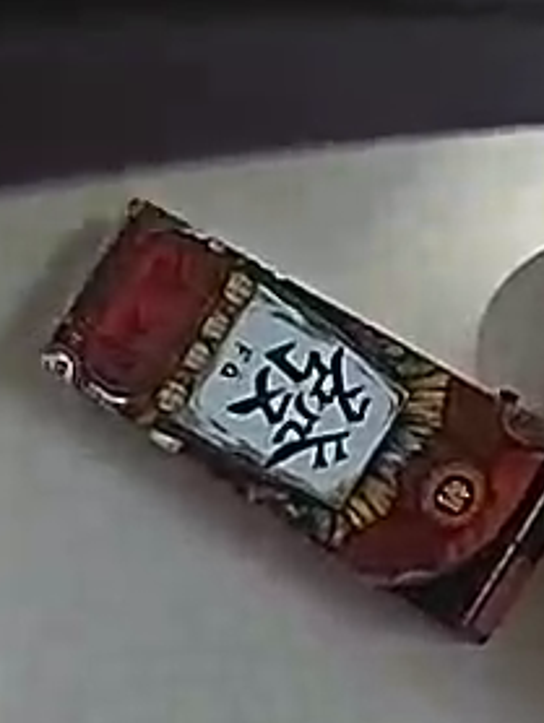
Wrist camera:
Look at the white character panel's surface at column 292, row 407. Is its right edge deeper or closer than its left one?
Closer

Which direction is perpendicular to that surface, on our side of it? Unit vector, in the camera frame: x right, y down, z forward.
x=-0.40, y=-0.30, z=-0.87

